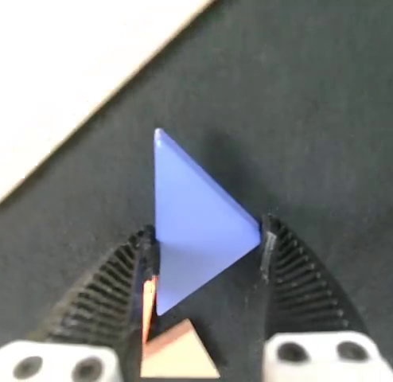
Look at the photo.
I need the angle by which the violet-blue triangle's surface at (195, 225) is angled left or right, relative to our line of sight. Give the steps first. Normal (right, down, forward): x=-0.01, y=0.42, z=-0.91
Result: Left by 1 deg
